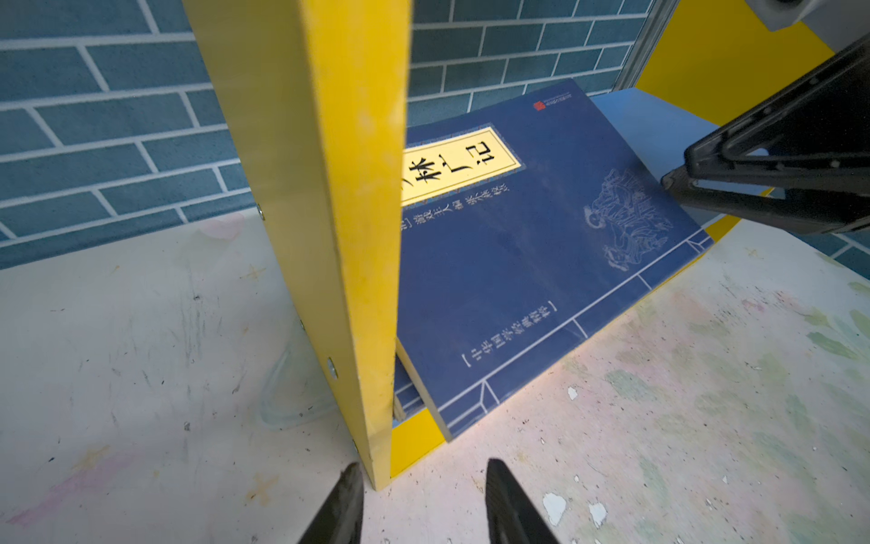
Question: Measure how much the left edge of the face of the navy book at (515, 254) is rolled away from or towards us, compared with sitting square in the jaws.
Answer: 6 degrees towards

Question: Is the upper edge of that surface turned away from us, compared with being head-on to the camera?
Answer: yes

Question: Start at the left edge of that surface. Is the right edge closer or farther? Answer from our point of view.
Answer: farther

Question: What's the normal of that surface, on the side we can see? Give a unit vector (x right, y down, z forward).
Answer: x=0.15, y=-0.53, z=-0.83

